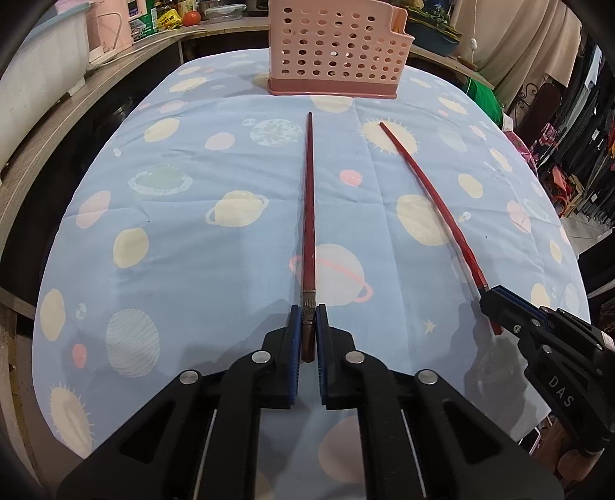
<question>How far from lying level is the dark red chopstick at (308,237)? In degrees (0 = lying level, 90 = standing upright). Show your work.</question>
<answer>Ends: upper (310,112); lower (307,362)
Axis, lower to upper (right, down, forward): [0.01, -0.87, 0.49]
Up: [0.08, -0.46, -0.89]
Result: 2 degrees</answer>
